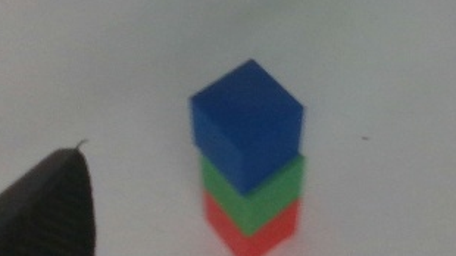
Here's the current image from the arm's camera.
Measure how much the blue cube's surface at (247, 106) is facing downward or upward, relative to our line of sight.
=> 33 degrees up
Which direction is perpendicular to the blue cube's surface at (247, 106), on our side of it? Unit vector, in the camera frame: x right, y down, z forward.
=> (-0.06, -0.52, -0.85)
